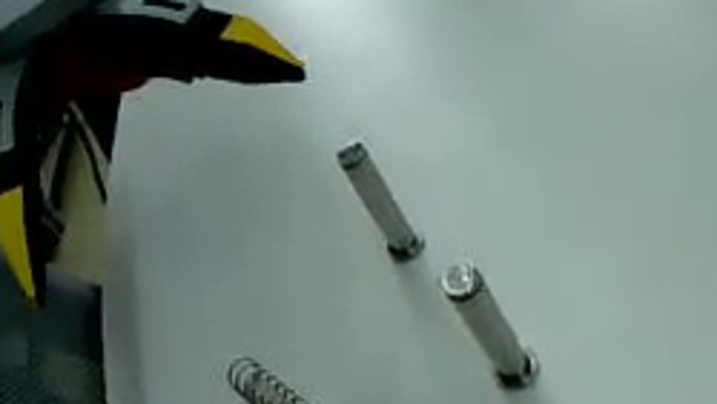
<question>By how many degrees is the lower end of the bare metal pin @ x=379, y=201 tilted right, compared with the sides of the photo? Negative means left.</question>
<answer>31</answer>
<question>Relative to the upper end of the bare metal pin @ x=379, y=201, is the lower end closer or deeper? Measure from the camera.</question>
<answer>Deeper.</answer>
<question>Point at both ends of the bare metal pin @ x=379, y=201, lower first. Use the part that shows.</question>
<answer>x=413, y=257 and x=347, y=145</answer>
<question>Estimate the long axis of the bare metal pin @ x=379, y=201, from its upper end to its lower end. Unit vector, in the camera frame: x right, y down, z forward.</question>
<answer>[0.42, 0.66, 0.62]</answer>
